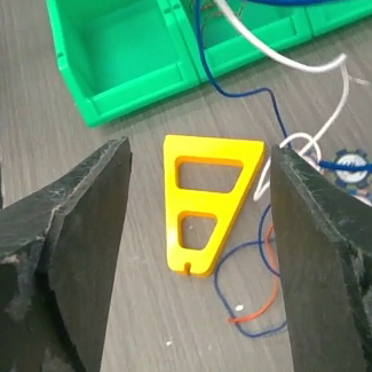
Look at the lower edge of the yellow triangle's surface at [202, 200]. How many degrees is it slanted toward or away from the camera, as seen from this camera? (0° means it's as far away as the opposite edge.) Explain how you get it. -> Normal (right, down, forward): x=-0.24, y=-0.41, z=-0.88
Result: 23 degrees toward
